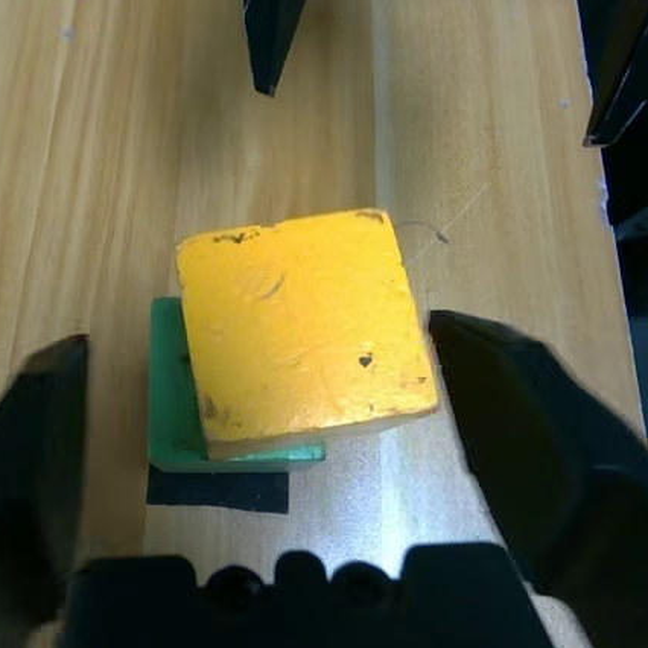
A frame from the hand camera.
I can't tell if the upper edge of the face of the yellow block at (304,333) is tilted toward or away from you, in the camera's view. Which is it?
Away from me.
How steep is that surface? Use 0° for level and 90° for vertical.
2°.
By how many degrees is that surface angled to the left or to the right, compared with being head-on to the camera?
7° to the right.
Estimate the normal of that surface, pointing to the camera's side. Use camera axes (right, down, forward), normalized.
(0.14, -0.28, -0.95)
